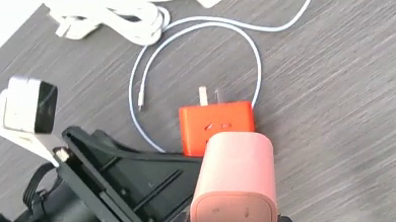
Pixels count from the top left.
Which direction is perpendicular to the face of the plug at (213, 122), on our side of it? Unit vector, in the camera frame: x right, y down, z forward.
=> [0.02, -0.31, -0.95]
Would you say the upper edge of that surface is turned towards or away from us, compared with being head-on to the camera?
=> Away from us.
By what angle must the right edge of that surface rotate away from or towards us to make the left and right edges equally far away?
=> Turn it 4° towards us.
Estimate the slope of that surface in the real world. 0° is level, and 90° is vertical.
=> 35°.
